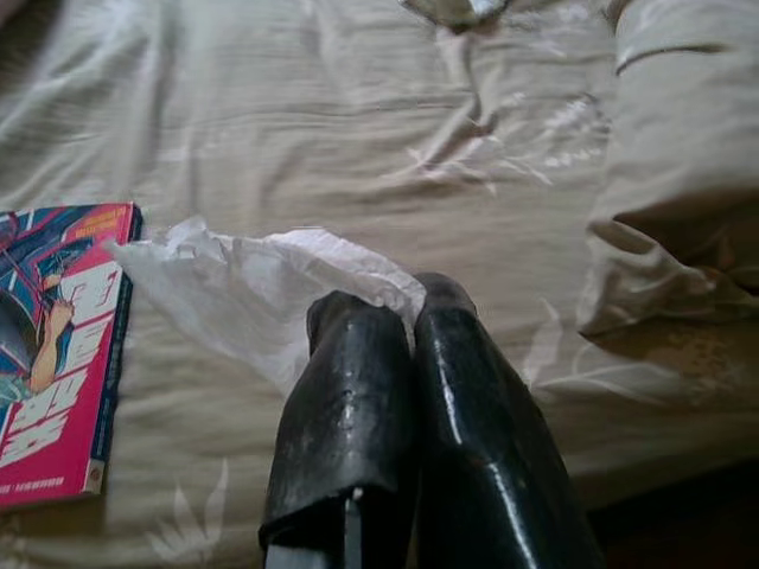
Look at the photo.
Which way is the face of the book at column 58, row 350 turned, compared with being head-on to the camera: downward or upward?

Up.

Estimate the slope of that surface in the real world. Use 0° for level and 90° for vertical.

3°.

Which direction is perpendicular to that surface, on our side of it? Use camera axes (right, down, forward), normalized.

(0.06, -0.54, -0.84)

